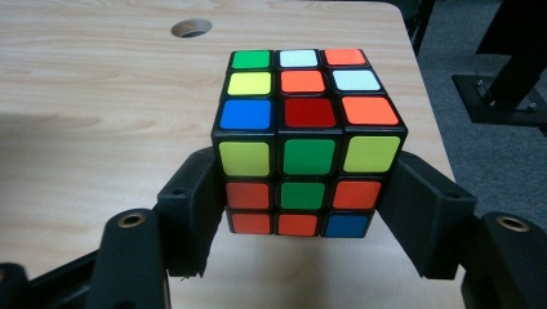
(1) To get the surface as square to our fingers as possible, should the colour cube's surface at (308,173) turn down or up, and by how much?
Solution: Turn it up by 20 degrees.
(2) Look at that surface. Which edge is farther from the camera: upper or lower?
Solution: Lower.
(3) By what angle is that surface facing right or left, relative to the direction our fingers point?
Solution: Left by 1 degree.
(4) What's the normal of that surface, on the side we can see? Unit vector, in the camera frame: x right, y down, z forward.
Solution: x=-0.01, y=0.61, z=-0.79
